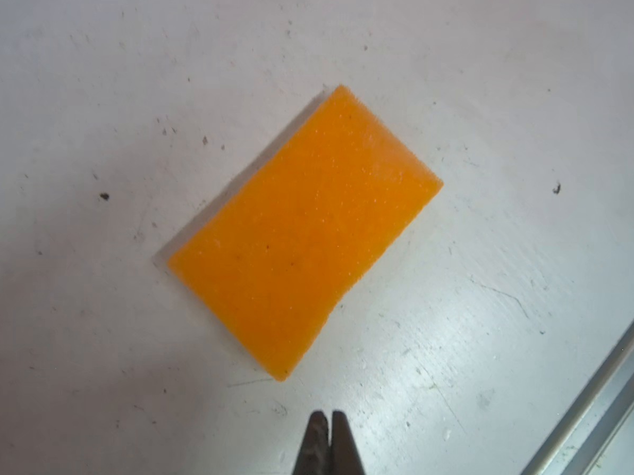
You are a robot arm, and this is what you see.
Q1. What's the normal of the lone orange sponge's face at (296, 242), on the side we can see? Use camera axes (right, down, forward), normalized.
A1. (0.09, -0.17, -0.98)

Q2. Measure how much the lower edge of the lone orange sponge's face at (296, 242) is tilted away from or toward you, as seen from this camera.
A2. toward me by 9°

